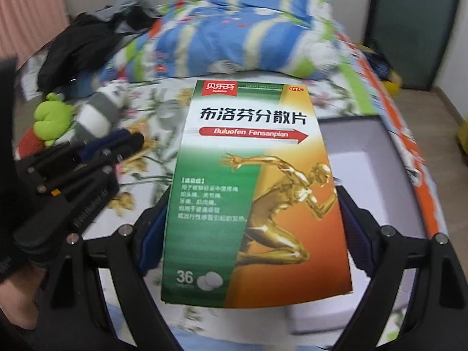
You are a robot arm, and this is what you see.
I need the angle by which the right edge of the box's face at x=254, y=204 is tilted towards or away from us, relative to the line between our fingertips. 5 degrees away.
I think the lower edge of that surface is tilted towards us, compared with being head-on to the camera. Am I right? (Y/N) Y
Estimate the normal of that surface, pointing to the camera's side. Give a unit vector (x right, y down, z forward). (-0.01, -0.44, -0.90)
